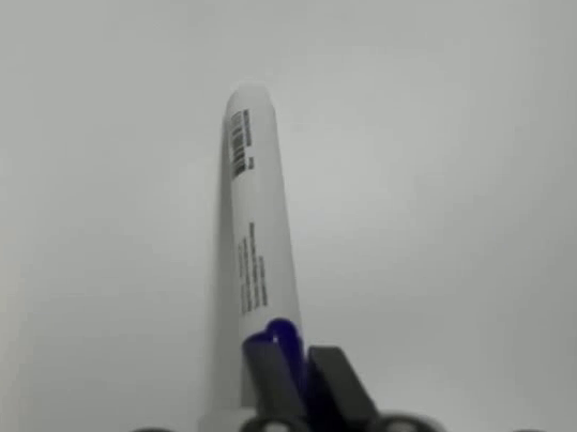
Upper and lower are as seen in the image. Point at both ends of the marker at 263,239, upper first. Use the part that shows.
245,85 and 281,389
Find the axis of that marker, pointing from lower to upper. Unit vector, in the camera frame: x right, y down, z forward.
(-0.10, -0.61, 0.79)
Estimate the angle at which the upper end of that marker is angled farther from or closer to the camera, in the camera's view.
Farther by 53 deg
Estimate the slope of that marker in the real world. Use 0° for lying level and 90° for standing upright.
48 deg
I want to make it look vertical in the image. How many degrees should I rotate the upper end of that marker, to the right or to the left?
Turn it right by 7 deg
